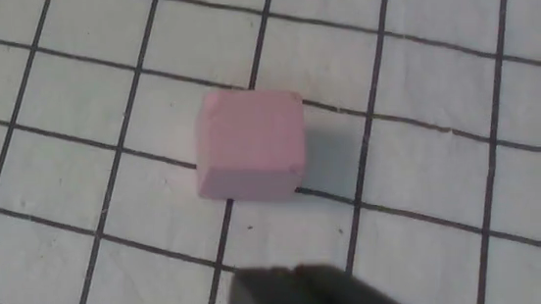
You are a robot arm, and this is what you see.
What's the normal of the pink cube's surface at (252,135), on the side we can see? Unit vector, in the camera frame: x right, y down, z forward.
(0.19, -0.36, -0.92)
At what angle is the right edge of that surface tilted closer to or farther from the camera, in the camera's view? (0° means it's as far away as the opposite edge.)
farther by 11°
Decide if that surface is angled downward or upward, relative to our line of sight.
up
